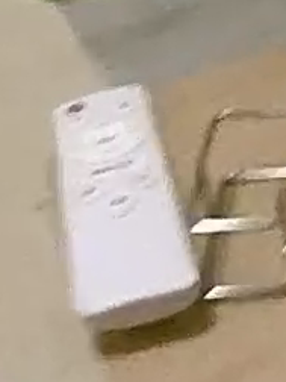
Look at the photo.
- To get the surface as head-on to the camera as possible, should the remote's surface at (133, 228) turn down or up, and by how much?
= turn it 56° down
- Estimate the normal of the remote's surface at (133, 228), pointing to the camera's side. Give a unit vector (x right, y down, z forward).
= [-0.26, -0.82, -0.51]
